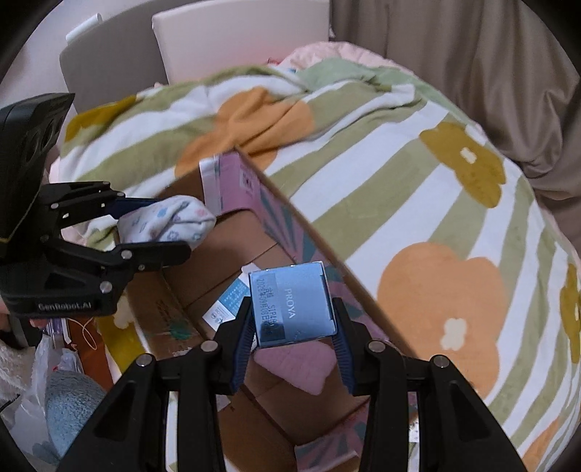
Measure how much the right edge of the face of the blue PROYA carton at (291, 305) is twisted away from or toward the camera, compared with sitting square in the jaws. 2 degrees toward the camera
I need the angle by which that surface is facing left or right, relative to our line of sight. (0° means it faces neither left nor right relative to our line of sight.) 1 degree left
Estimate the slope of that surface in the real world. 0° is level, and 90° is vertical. 6 degrees
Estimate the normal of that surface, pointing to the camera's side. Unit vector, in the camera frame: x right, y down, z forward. x=-0.02, y=-0.38, z=-0.93
